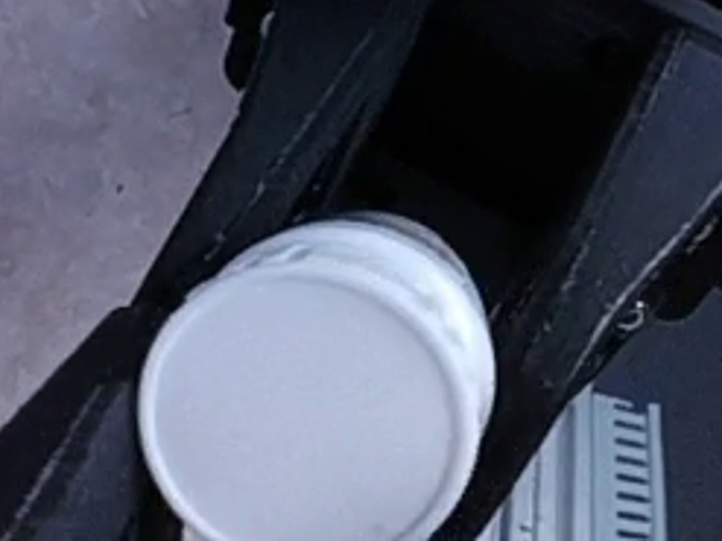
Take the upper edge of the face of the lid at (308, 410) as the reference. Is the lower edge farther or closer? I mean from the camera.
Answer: farther
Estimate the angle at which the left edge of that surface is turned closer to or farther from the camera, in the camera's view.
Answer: 7 deg farther
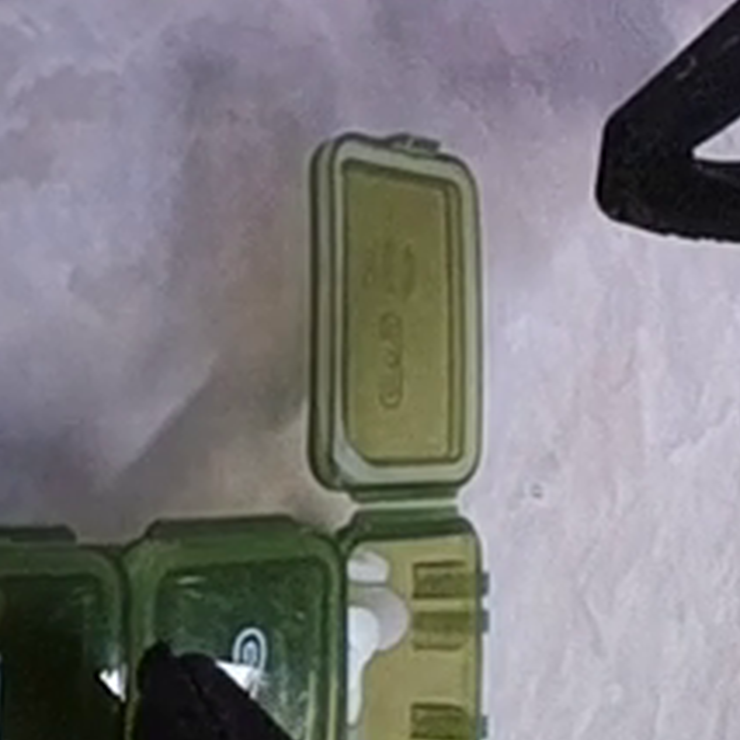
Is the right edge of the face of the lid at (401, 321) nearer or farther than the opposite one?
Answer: farther
